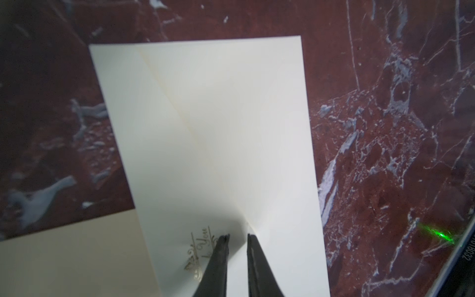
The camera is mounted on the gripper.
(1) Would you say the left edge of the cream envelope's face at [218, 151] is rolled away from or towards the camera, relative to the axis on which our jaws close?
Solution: towards
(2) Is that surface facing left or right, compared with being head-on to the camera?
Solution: right
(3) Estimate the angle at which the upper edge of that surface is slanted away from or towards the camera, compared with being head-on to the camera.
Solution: towards by 6°
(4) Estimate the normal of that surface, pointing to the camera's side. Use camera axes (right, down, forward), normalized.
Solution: [0.32, 0.09, -0.94]
